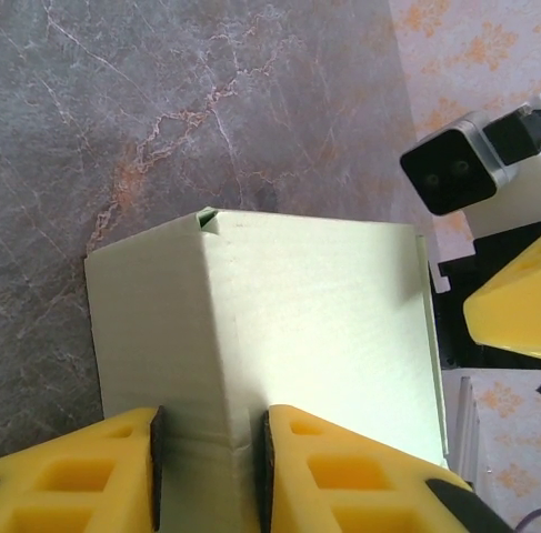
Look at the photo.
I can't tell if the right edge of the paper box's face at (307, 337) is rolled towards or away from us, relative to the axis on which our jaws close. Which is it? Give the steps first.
Normal (right, down, forward): (0.84, -0.13, -0.53)
Line between the fingertips: (0.99, -0.02, 0.13)
Result: away

